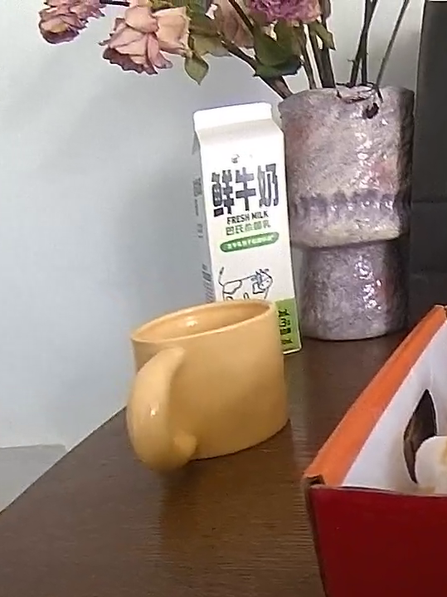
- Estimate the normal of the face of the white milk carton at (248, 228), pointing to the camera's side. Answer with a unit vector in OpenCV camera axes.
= [0.18, 0.11, -0.98]
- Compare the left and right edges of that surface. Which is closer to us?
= left
